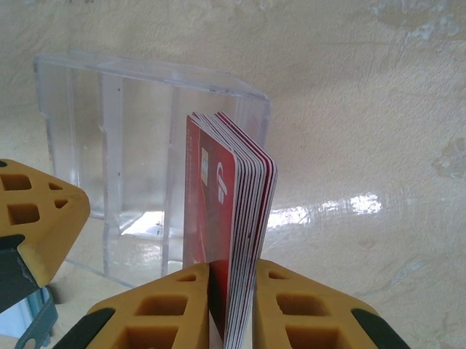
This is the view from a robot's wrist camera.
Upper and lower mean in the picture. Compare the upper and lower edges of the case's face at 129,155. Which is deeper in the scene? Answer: The lower edge
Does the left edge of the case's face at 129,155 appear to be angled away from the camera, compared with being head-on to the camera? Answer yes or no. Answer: Yes
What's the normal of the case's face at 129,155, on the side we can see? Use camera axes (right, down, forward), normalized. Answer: [-0.15, 0.35, -0.92]
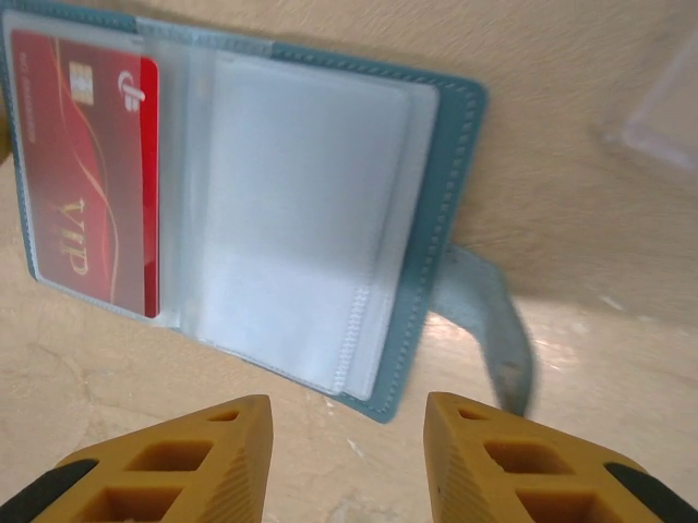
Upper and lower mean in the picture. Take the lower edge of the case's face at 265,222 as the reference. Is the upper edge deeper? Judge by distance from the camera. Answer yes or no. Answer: No
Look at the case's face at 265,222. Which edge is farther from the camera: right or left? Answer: The left edge
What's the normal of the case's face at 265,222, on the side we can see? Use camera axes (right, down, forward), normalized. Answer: [-0.26, 0.28, -0.92]
